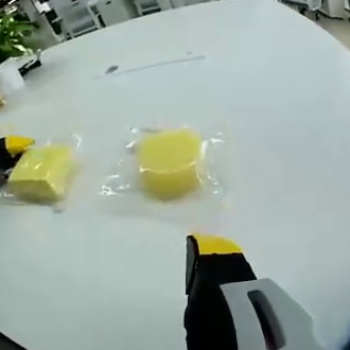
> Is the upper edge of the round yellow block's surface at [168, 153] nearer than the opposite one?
Nope
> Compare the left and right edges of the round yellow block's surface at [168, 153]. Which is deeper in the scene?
The left edge
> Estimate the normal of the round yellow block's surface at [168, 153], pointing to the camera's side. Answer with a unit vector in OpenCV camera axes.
x=-0.17, y=-0.58, z=-0.80
